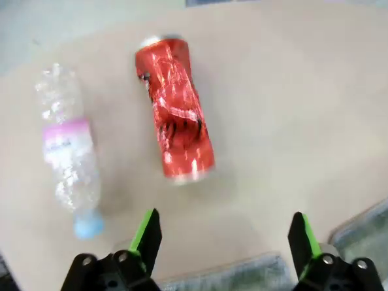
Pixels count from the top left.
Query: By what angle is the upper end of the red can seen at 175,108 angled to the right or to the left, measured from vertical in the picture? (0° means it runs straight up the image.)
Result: to the left by 15 deg
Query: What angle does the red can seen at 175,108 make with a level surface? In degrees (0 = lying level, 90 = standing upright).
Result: 1 deg
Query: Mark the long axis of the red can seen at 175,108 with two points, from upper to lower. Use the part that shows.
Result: 156,36 and 195,180
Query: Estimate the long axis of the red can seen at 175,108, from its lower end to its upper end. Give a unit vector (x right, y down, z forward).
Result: (-0.27, -0.96, -0.09)
